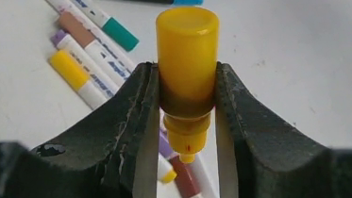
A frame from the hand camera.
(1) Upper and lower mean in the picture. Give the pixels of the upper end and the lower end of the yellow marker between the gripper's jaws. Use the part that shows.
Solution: (187, 7) and (187, 162)
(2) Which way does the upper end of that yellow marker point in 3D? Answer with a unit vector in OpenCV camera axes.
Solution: [-0.02, -0.76, -0.65]
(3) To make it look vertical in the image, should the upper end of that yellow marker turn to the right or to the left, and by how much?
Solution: 0°
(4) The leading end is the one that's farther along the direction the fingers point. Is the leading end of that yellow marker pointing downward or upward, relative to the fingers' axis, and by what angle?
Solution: up by 70°
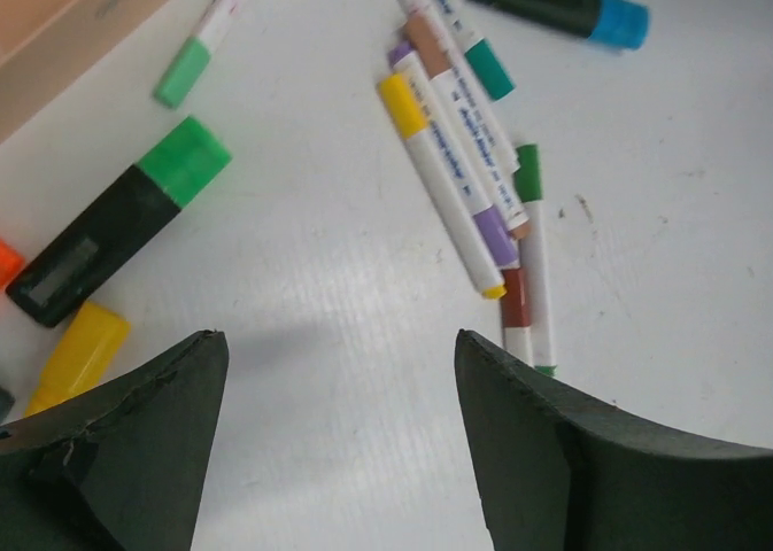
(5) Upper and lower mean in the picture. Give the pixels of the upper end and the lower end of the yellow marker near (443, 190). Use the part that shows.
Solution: (389, 77) and (495, 299)
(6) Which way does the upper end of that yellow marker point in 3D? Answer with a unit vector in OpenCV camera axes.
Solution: [-0.44, -0.88, -0.15]
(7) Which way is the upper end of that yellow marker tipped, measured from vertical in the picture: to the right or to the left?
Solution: left
